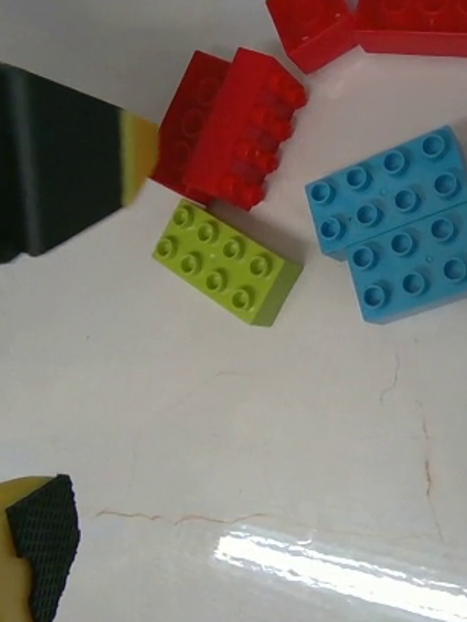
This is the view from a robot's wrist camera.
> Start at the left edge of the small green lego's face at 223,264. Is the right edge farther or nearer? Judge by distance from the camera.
Nearer.
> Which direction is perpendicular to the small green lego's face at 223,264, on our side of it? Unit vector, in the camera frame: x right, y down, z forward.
[-0.54, -0.07, -0.84]
